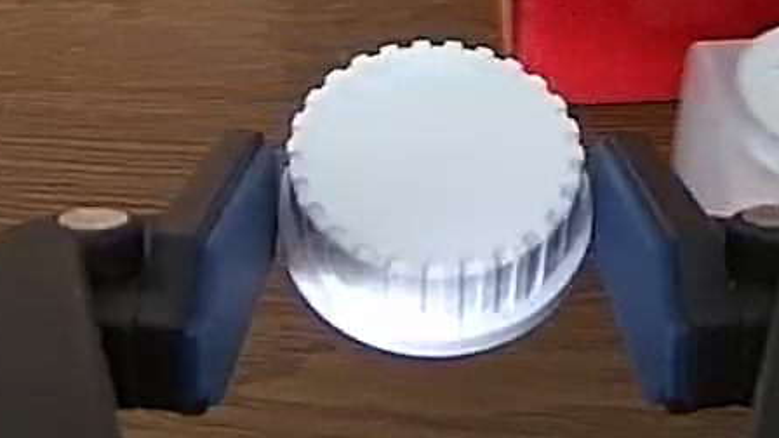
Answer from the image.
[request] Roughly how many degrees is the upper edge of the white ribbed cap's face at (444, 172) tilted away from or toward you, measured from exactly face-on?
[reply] 39 degrees away
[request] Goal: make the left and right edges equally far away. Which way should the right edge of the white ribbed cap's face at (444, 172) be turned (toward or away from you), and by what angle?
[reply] turn it 3 degrees away from me
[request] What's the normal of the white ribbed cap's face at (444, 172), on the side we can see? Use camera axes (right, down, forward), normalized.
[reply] x=-0.07, y=-0.60, z=-0.79
